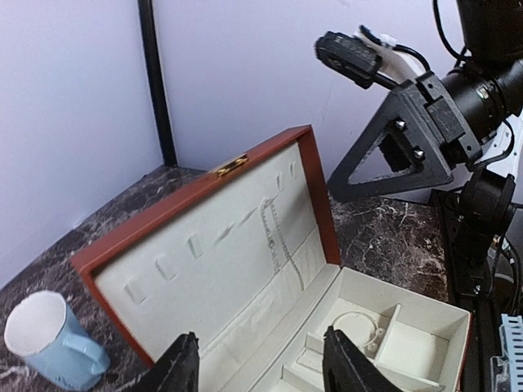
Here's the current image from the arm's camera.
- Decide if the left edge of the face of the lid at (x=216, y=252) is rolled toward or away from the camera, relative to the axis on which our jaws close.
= Toward the camera
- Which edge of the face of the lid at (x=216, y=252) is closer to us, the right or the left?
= The left edge
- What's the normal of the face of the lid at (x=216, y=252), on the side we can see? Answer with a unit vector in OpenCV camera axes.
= [0.77, 0.03, -0.64]
